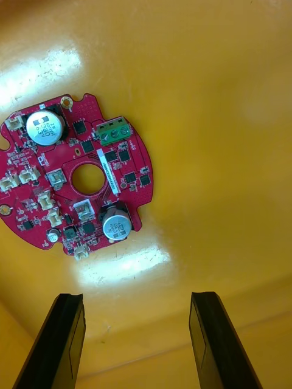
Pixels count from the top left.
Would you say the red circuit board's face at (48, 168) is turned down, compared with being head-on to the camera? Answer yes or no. yes
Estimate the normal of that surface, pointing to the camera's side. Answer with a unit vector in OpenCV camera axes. x=0.18, y=0.34, z=-0.92
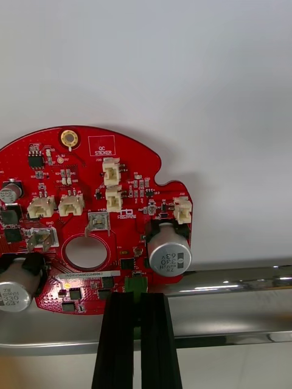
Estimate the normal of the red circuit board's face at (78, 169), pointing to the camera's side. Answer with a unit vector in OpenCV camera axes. x=0.09, y=0.45, z=-0.89
